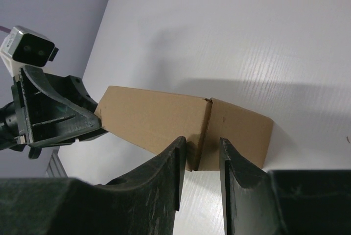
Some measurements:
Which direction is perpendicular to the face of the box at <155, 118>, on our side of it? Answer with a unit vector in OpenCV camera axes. [-0.74, -0.22, -0.63]
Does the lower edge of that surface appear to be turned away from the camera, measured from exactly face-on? no
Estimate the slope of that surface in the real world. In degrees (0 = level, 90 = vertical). 1°
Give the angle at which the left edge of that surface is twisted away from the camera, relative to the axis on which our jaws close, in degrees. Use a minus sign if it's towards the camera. 39
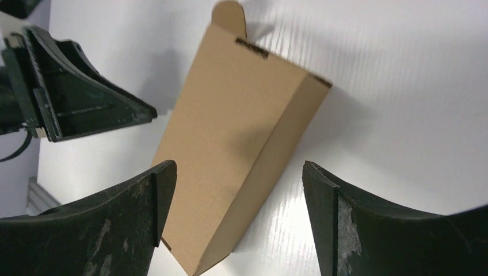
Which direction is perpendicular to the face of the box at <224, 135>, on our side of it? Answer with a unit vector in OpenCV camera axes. [-0.56, 0.02, -0.83]
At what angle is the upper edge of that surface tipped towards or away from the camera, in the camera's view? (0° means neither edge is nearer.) 1° towards the camera
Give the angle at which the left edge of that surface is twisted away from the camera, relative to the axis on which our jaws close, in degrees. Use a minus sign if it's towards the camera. 33
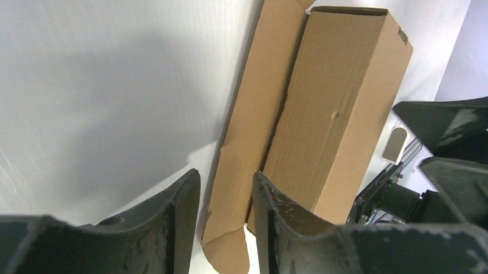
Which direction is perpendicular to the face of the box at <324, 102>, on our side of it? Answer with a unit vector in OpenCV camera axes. [-0.61, 0.01, -0.79]
